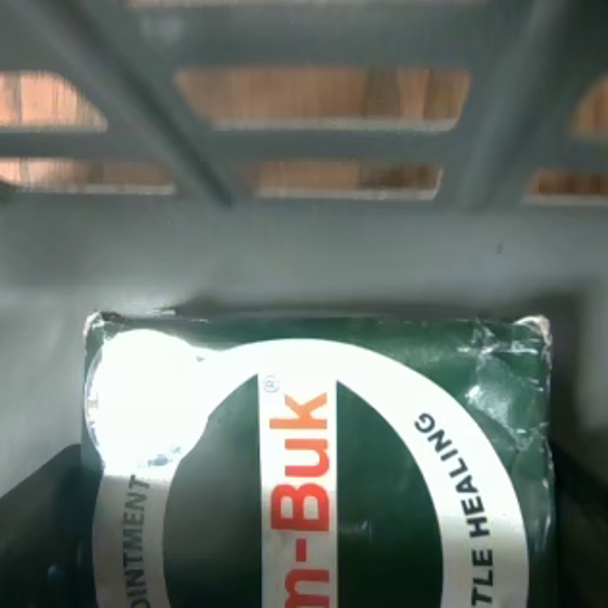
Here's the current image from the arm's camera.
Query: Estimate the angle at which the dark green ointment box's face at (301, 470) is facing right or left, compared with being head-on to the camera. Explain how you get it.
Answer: Normal (right, down, forward): x=-0.11, y=-0.04, z=-0.99
Result: Left by 7 deg
